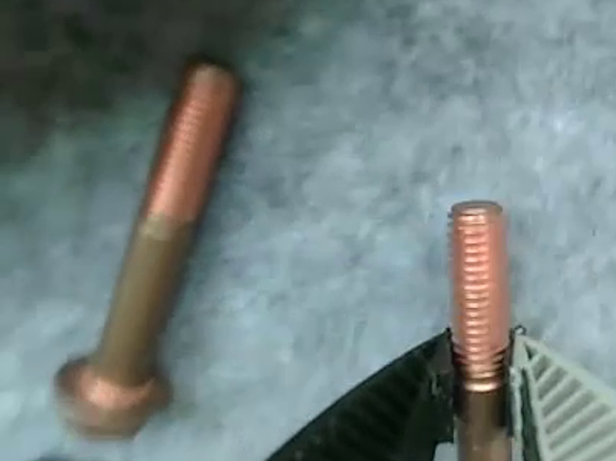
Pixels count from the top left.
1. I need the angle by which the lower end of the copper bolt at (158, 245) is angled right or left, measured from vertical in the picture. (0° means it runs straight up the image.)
Left by 17°
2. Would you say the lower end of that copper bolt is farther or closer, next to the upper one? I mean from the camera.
Farther
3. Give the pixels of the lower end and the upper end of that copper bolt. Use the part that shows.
(99, 436) and (214, 66)
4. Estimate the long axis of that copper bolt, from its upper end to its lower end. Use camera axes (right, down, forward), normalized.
[-0.33, 0.86, 0.39]
